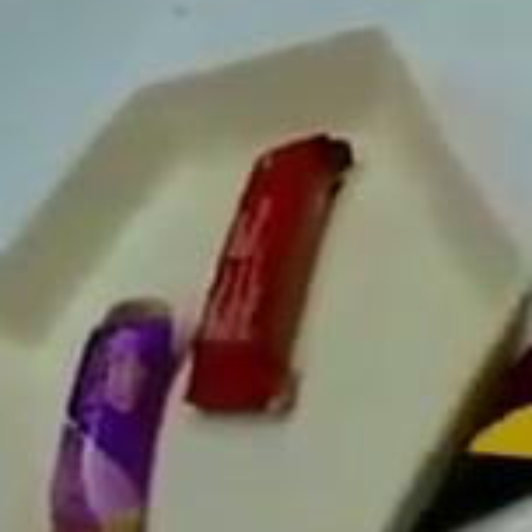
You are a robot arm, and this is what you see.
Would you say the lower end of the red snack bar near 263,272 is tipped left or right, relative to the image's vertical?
Left
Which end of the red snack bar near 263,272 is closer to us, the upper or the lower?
Lower
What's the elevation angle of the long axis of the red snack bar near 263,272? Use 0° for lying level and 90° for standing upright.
3 degrees
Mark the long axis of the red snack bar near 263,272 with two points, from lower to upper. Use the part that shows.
230,423 and 309,124
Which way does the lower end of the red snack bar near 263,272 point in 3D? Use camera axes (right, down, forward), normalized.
(-0.28, 0.86, -0.43)
